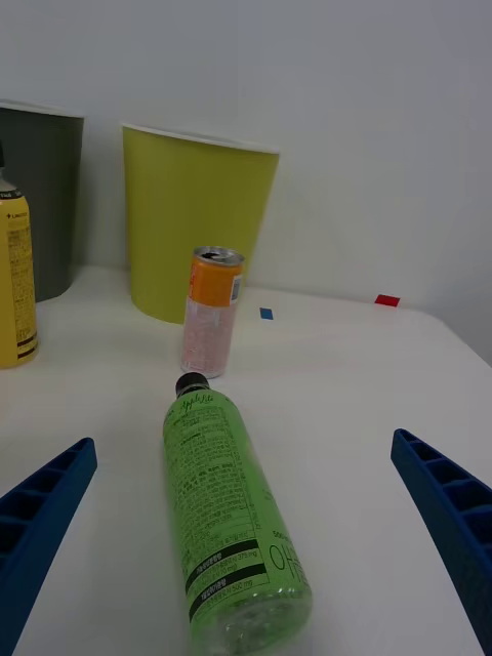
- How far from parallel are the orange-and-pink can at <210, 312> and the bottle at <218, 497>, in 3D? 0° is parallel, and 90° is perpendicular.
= 89°
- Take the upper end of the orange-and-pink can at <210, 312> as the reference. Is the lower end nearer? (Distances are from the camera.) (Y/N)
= N
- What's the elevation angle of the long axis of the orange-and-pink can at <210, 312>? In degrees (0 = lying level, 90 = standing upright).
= 89°
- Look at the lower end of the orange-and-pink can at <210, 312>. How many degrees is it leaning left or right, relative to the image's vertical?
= left by 8°
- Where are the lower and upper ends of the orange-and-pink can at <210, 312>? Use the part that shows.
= <201, 376> and <220, 247>
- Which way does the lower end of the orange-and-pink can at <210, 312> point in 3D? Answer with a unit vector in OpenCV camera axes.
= x=-0.17, y=0.87, z=0.46
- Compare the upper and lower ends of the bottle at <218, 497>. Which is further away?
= upper
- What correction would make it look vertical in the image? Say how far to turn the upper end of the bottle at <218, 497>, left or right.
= turn it right by 12°
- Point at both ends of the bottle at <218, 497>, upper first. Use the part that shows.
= <191, 372> and <253, 653>
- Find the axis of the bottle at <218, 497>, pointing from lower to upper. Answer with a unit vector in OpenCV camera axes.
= x=-0.24, y=-0.50, z=0.83
